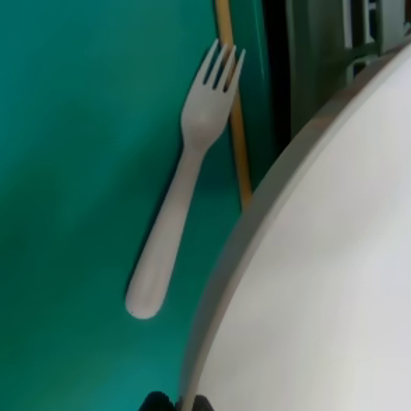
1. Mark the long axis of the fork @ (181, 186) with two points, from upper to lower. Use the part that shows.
(227, 44) and (138, 318)
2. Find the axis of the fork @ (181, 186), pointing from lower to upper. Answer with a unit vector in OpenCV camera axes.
(0.32, -0.95, -0.05)
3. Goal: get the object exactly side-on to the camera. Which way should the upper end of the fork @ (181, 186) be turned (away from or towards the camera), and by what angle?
turn it 2° away from the camera
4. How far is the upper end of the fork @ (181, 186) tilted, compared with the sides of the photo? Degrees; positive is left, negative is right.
-18
